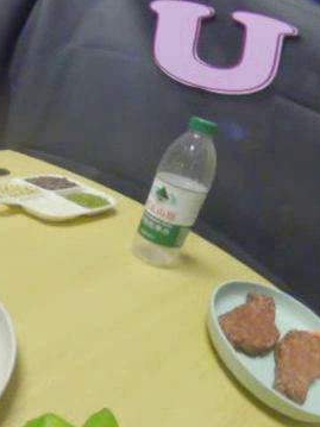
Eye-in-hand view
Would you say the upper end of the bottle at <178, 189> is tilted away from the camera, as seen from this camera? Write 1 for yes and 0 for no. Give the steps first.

Ends: upper <202, 119>; lower <150, 262>
Axis, lower to upper (right, down, forward): [0.30, -0.92, -0.27]
Result: 0

